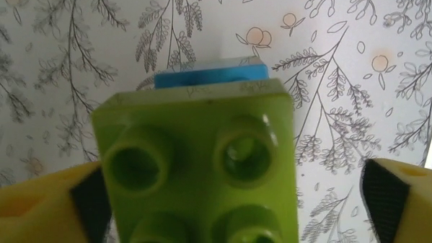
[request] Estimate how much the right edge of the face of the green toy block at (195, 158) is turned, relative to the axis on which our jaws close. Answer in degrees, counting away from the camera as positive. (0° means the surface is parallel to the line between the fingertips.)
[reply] 0
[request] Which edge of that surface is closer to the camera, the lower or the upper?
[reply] The upper edge.
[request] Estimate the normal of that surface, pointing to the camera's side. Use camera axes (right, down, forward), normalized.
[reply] [-0.06, 0.34, -0.94]
